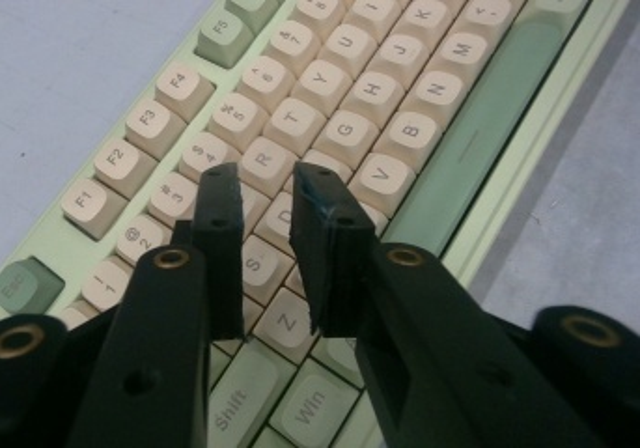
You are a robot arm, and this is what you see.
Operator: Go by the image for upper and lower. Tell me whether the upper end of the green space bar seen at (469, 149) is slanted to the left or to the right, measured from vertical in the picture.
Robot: Right
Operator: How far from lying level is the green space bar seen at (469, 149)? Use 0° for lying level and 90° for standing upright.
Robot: 0°
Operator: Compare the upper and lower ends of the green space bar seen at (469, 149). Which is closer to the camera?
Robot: Lower
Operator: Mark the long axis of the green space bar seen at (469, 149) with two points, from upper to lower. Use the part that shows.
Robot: (545, 23) and (408, 251)
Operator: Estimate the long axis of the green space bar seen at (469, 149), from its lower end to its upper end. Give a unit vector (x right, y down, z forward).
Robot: [0.52, -0.81, 0.27]
